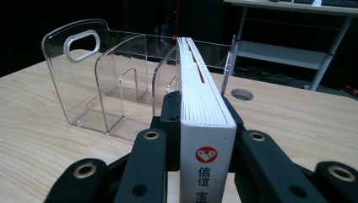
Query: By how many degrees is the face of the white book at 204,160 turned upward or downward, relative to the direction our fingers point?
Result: 4 deg downward
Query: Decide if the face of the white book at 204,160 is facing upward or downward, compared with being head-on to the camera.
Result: Downward
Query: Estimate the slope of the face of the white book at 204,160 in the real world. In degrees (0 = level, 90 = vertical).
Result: 78 deg
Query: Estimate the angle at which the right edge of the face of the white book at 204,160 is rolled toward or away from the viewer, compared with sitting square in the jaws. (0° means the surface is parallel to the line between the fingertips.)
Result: 0 deg
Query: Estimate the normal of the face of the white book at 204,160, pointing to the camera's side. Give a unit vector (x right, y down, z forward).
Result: [0.00, 0.37, -0.93]
